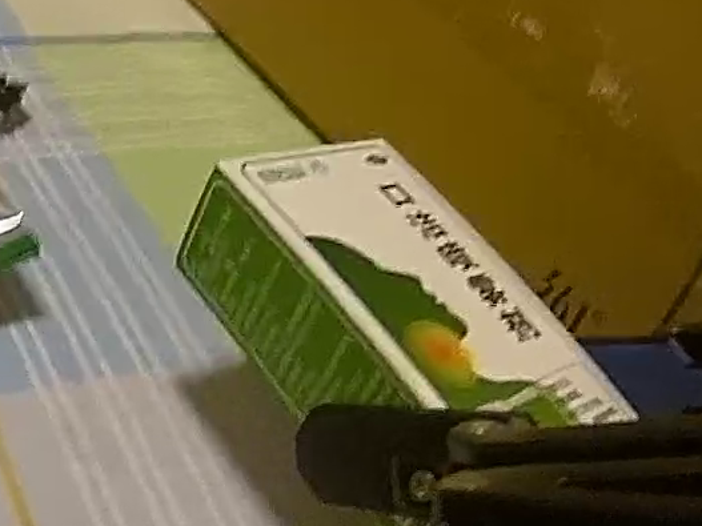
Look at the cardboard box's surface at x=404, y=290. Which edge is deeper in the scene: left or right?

right

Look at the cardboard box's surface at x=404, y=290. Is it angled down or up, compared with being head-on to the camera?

up

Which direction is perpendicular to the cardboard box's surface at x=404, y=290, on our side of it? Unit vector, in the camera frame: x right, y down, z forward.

x=0.39, y=-0.71, z=-0.58

